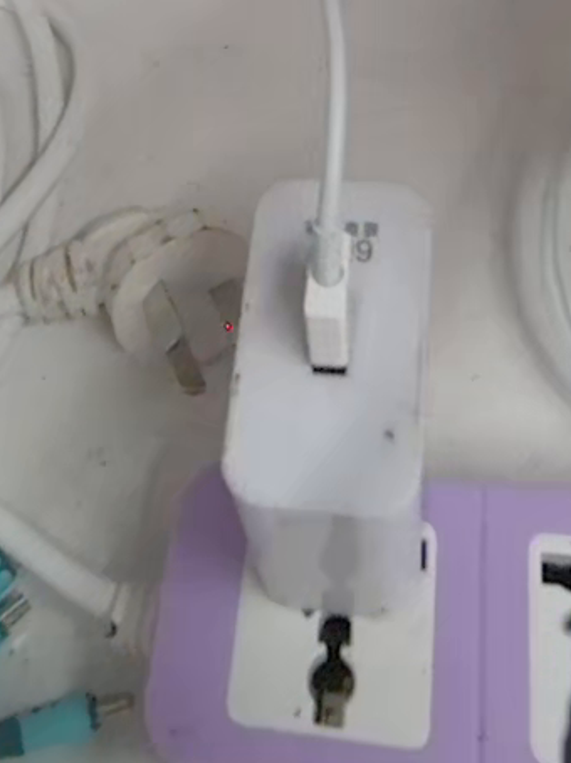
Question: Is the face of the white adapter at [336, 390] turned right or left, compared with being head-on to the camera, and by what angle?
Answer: left by 1 degree

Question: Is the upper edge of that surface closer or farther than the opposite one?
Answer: farther

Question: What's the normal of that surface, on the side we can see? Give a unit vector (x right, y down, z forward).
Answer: x=-0.06, y=-0.40, z=-0.92

